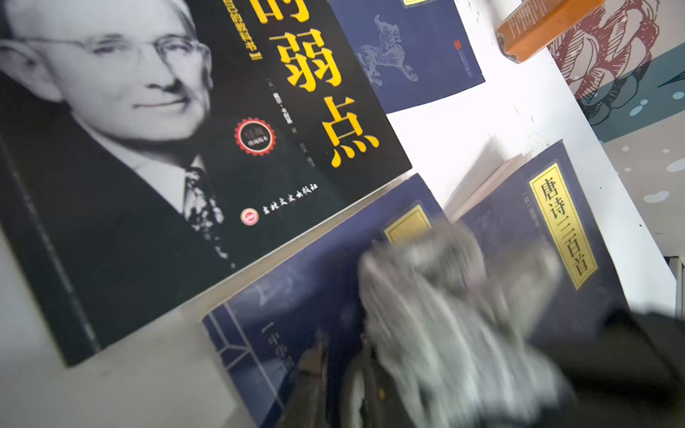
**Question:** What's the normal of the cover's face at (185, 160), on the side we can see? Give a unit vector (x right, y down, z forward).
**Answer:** (0.41, -0.26, -0.88)

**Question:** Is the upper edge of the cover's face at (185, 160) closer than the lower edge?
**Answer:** no

